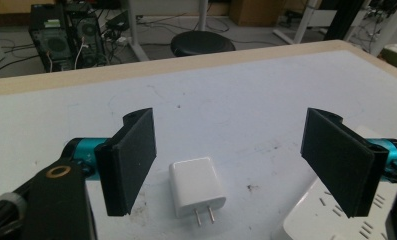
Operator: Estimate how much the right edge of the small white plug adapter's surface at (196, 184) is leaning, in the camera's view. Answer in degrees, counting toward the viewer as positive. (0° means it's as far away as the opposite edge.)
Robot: -4
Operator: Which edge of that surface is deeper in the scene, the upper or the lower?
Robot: the upper edge
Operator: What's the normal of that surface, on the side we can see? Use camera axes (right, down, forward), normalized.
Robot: [0.07, -0.71, -0.71]
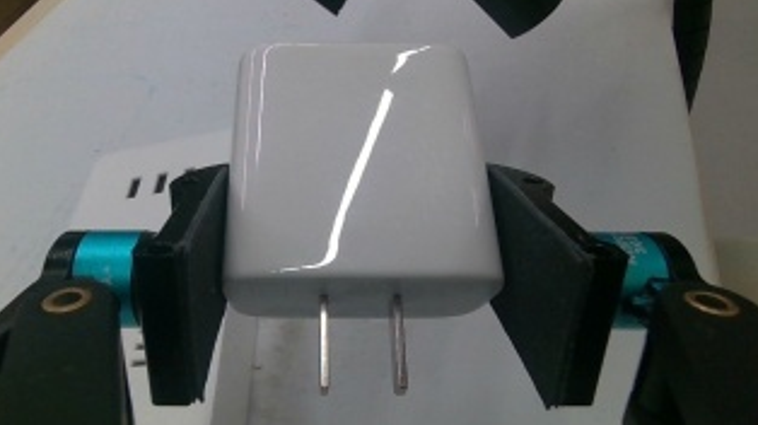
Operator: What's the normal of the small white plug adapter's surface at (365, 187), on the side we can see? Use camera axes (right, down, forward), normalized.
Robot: [0.09, -0.44, -0.89]
